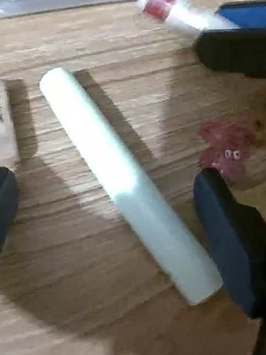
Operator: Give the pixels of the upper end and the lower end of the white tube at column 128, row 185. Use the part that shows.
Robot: column 51, row 69 and column 208, row 296
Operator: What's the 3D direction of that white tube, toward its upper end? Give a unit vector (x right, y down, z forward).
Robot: (-0.55, -0.79, 0.25)
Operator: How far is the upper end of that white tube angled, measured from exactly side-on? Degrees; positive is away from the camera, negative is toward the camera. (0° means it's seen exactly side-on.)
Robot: 17
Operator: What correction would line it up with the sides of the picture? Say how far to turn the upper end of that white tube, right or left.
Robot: turn it 35° right
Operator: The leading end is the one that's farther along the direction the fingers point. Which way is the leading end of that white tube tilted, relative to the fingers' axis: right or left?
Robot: left
